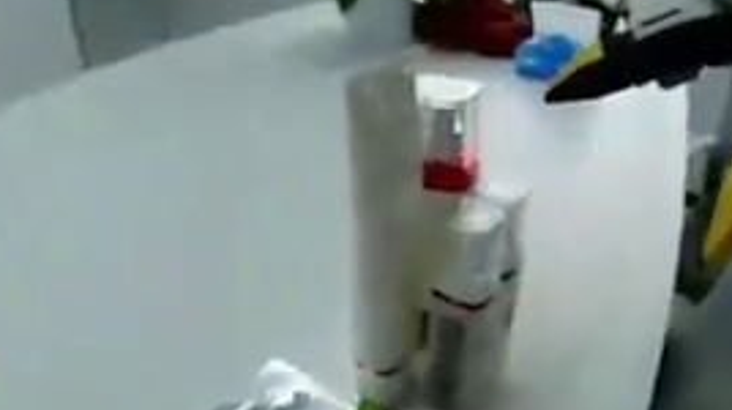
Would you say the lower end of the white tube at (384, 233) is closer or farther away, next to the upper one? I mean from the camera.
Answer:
Farther away
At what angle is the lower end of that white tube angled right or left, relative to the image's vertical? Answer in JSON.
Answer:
{"direction": "right", "degrees": 1}
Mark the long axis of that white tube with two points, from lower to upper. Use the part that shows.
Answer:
(382, 402) and (378, 64)
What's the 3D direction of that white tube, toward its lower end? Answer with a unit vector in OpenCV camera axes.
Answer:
x=0.03, y=0.90, z=0.44
